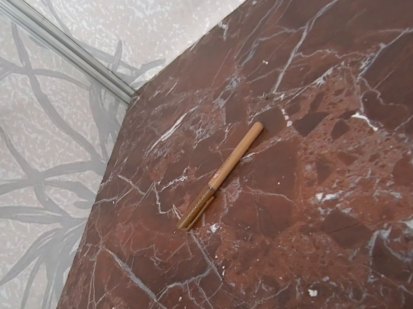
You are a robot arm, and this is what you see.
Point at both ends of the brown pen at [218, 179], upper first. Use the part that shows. [260, 122] and [181, 230]
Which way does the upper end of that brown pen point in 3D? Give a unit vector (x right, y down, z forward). (0.59, -0.80, -0.01)
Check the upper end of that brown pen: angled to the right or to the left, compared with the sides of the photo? right
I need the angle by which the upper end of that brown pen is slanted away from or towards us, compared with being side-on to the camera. towards by 2 deg
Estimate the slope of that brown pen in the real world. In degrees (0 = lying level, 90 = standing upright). 0 deg
